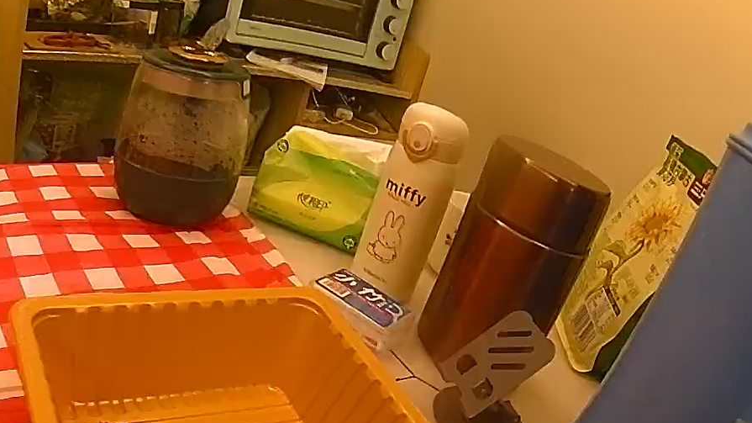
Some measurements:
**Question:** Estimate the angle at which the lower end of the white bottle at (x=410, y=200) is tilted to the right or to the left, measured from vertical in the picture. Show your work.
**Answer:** Ends: lower (x=375, y=292); upper (x=442, y=108)
Result: 20° left.

